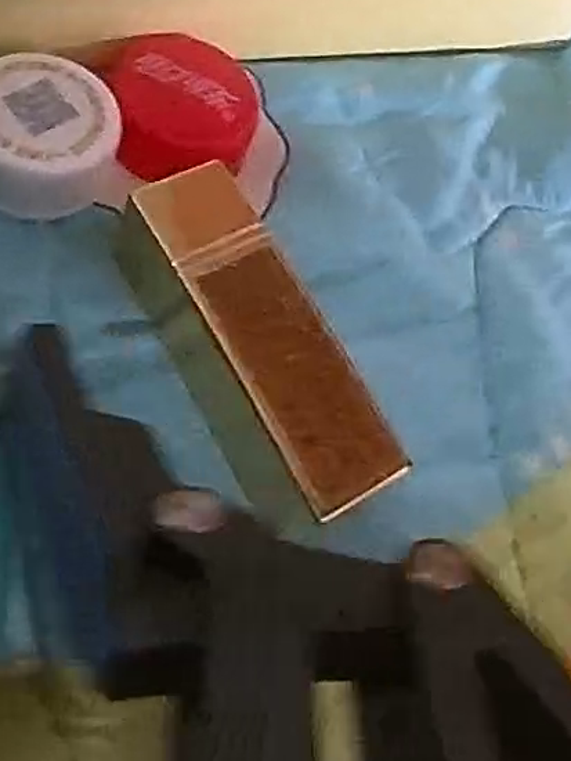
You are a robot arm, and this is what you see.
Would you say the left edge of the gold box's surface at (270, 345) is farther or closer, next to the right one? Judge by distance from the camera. closer
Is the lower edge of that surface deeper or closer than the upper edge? closer
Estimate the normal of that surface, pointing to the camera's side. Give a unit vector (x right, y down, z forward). [0.33, -0.39, -0.86]
